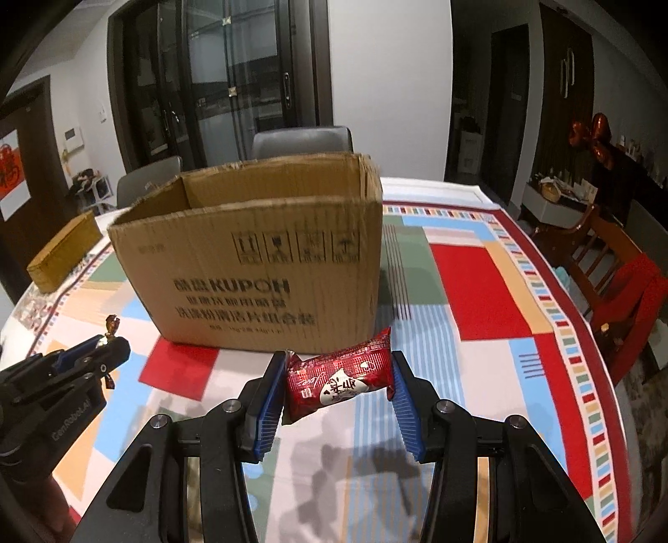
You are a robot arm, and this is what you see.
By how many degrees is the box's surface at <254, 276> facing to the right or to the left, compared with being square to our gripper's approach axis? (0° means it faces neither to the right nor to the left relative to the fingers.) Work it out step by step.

Normal (right, down, forward): [-0.06, 0.61, -0.79]
Fingers: [0.01, -0.20, 0.98]
Result: 3° left

